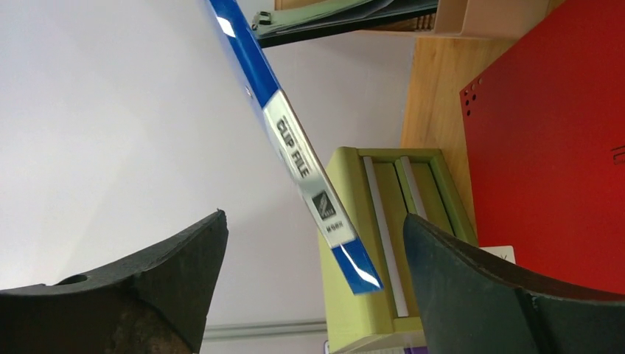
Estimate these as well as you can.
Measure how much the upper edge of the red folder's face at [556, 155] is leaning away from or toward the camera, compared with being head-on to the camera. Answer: Away by 4 degrees
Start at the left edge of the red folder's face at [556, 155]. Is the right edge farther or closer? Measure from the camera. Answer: Closer
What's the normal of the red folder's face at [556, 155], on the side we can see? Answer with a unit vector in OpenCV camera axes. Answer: x=-0.99, y=-0.02, z=-0.14
